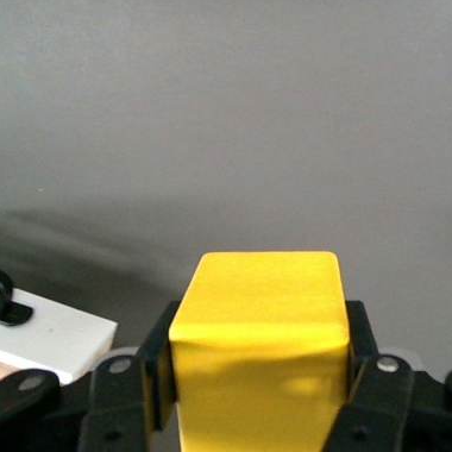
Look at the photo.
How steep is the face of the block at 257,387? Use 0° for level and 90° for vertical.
2 degrees.

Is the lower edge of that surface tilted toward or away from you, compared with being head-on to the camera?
Away from me.

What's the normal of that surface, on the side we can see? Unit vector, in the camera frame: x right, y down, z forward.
(-0.16, 0.36, -0.92)

